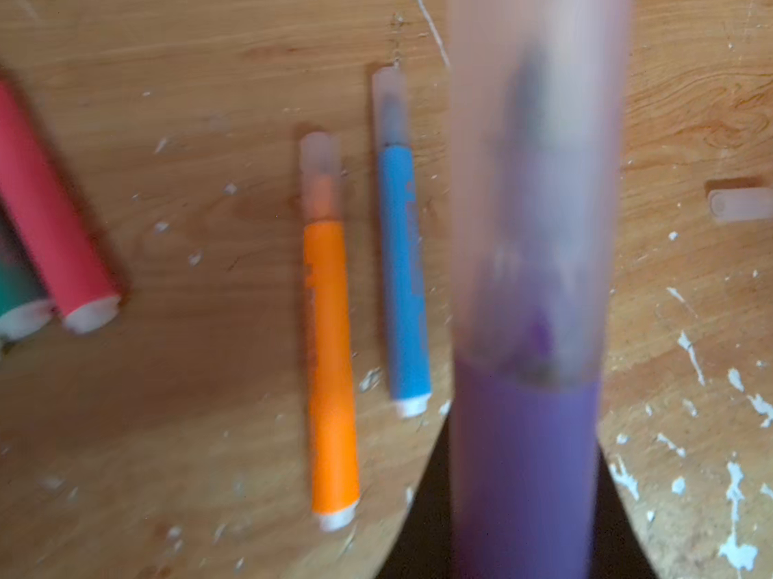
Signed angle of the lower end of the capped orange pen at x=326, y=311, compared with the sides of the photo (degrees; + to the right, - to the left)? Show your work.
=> Ends: lower x=339, y=529; upper x=316, y=131
Result: 3
